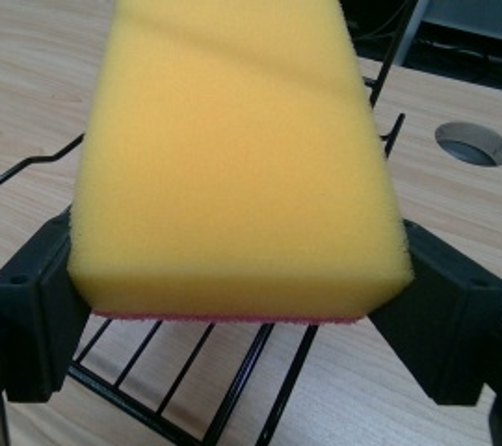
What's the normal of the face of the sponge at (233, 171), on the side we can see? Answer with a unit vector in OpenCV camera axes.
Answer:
x=0.14, y=-0.45, z=-0.88
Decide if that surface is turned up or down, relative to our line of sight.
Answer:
Up
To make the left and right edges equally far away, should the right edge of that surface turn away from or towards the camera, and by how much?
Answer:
Turn it 7 deg towards the camera
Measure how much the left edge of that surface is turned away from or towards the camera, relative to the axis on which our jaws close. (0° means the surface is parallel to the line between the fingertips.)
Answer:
0 deg
